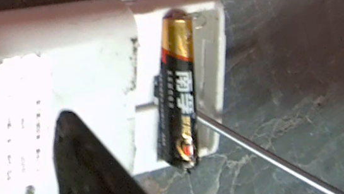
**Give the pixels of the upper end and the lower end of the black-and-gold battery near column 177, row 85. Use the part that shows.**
column 176, row 11 and column 178, row 167

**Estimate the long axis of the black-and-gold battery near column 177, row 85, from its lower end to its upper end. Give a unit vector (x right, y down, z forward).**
x=0.08, y=-0.91, z=-0.40

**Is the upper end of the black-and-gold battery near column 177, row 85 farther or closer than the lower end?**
Closer.

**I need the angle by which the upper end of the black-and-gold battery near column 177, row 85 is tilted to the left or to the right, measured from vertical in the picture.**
To the left by 1°.

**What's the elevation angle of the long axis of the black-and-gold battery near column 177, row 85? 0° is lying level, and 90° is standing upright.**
4°.

